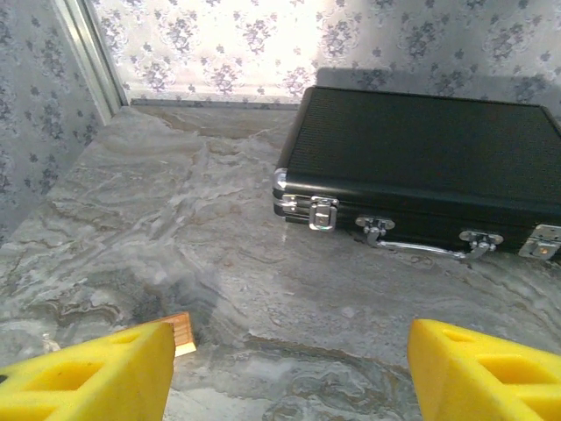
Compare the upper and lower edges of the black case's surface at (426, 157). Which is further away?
the upper edge
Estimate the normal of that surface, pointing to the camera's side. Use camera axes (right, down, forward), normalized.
[-0.02, -0.70, -0.71]
